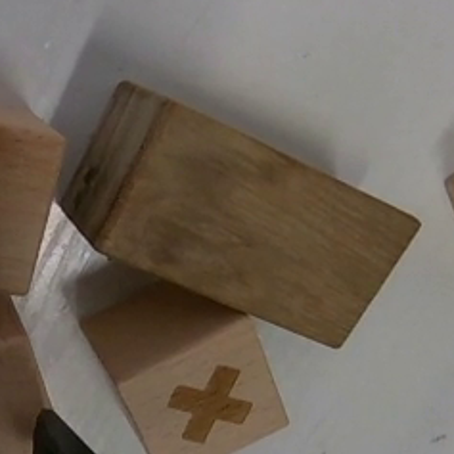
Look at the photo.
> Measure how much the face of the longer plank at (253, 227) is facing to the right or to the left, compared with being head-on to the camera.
right by 26°
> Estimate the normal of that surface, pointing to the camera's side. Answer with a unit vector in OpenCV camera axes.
[0.40, 0.28, -0.87]
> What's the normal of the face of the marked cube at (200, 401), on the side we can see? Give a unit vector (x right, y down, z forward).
[0.40, 0.31, -0.86]
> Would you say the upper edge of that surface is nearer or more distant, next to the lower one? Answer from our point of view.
nearer
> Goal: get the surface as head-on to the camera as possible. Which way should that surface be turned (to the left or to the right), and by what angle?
turn it left by 25°
